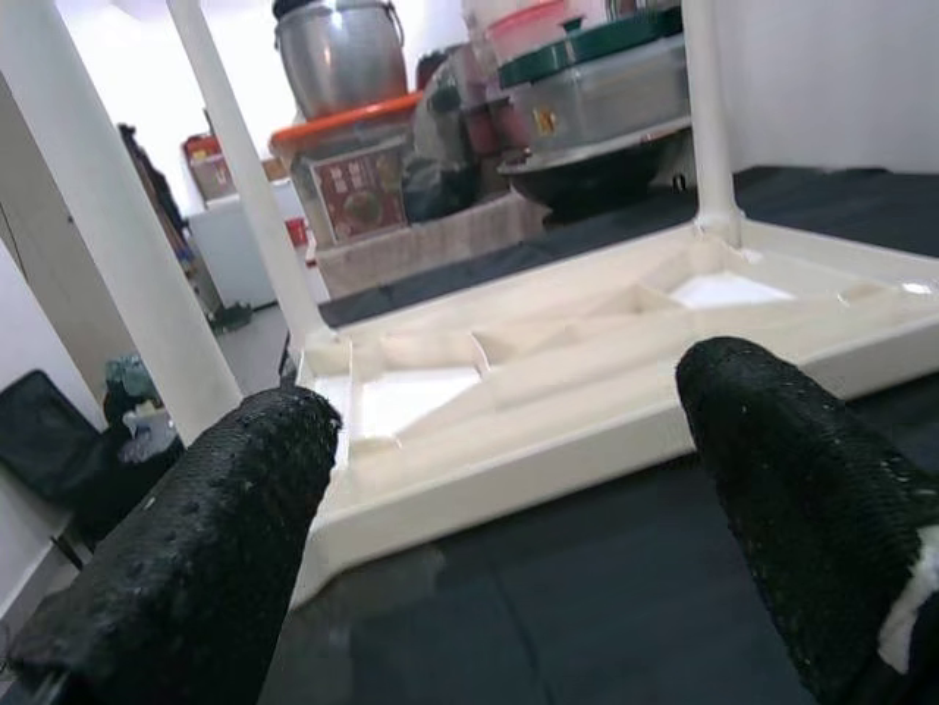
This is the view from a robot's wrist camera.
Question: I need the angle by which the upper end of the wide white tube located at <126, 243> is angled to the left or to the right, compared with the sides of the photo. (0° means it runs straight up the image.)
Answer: 26° to the left

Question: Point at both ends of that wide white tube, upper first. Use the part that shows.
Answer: <6, 0> and <215, 430>

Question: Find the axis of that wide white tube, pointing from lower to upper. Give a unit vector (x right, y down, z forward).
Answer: x=-0.24, y=-0.89, z=-0.38

